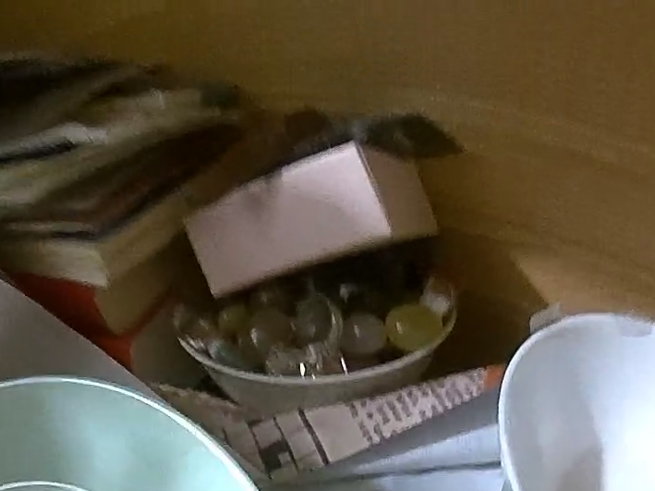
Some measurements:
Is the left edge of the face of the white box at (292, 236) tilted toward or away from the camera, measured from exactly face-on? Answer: away from the camera
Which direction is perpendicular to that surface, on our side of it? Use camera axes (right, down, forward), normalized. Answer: x=-0.33, y=0.20, z=-0.92
